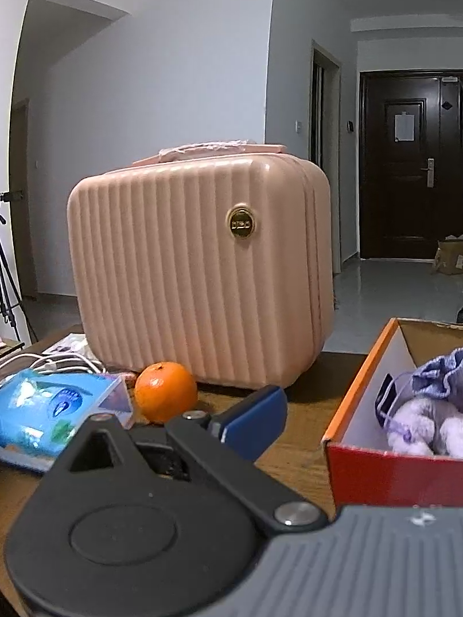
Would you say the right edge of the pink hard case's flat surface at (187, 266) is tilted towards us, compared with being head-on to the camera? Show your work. Normal (right, down, forward): [-0.47, 0.29, -0.83]
Result: yes
